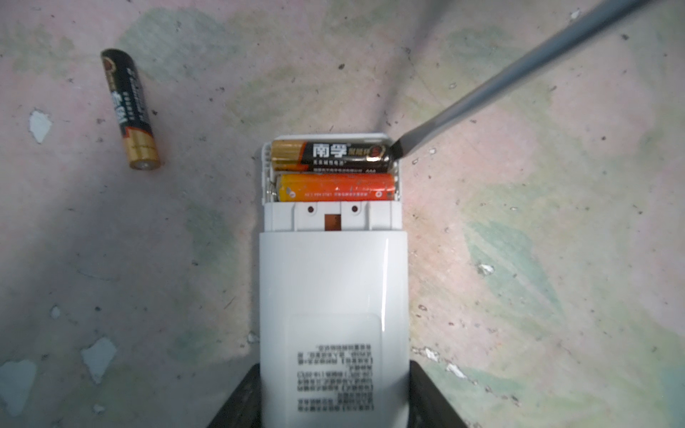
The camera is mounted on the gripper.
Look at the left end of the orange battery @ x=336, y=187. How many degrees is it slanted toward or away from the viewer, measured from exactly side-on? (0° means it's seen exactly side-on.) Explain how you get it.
Ends: left x=277, y=187; right x=395, y=187
Axis, right to left (right, down, forward): [-1.00, 0.00, -0.06]
Result: toward the viewer by 2 degrees
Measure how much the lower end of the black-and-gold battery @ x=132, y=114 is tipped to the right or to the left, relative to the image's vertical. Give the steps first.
Ends: lower x=145, y=170; upper x=116, y=49
Result: to the right by 14 degrees
